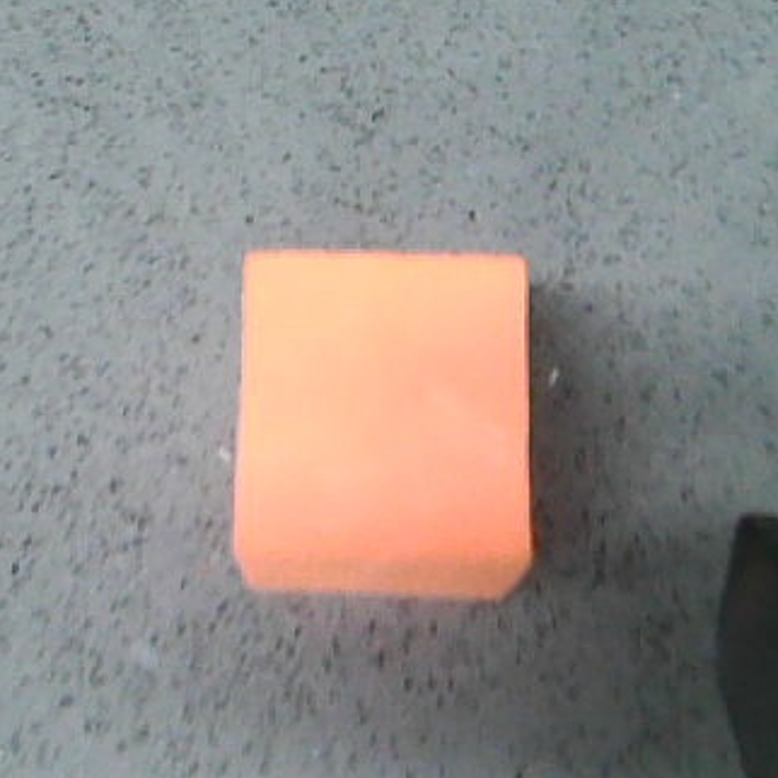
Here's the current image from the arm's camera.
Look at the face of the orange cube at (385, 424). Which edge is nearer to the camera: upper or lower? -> The lower edge.
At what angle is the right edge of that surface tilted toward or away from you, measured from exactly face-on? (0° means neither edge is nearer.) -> 3° away from me.
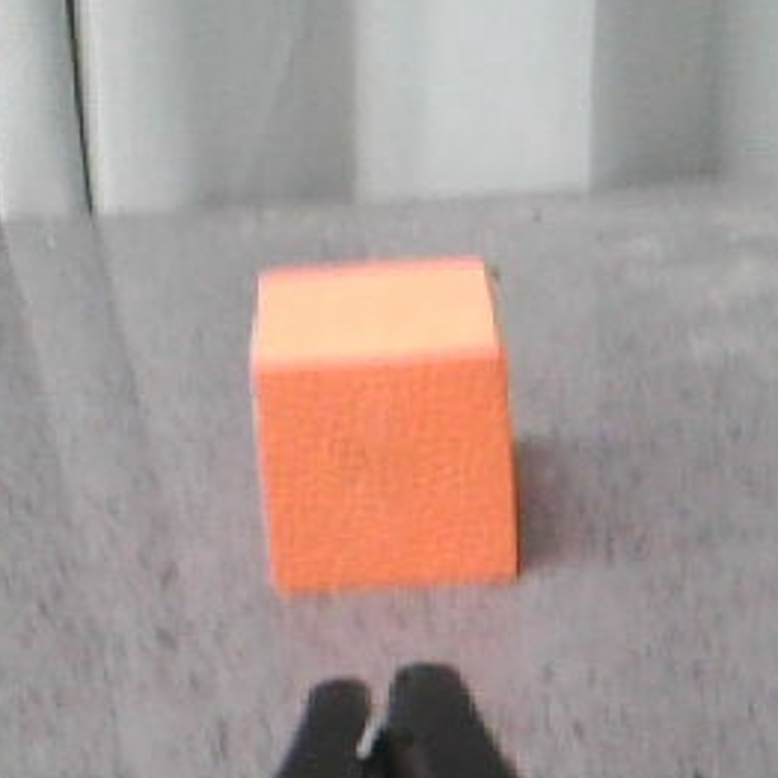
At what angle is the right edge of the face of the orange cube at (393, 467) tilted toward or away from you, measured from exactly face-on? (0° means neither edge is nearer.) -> 2° away from me.
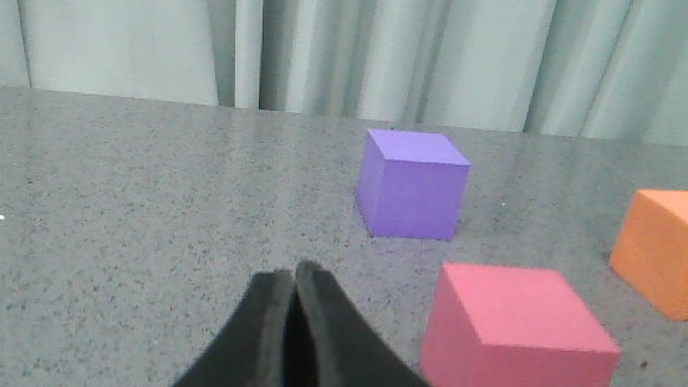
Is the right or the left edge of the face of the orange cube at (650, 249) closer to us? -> The right edge.
